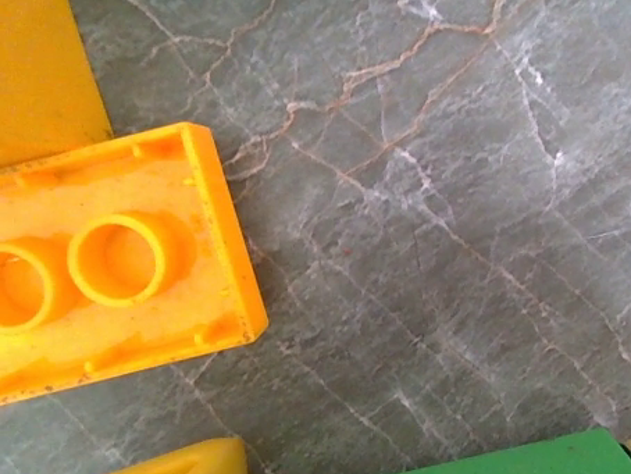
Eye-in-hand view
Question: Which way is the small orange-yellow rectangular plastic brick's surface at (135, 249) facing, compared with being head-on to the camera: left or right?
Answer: left

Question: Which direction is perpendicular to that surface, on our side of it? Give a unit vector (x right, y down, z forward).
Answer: x=-0.17, y=0.03, z=-0.98

